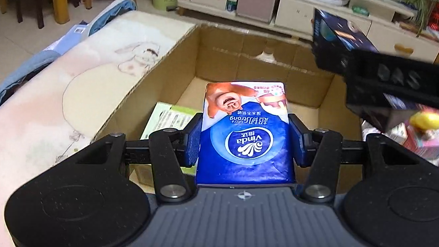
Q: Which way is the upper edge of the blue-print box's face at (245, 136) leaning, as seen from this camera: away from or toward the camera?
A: away
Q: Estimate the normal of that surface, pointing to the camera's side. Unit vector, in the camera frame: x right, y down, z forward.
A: [-0.12, -0.52, -0.84]
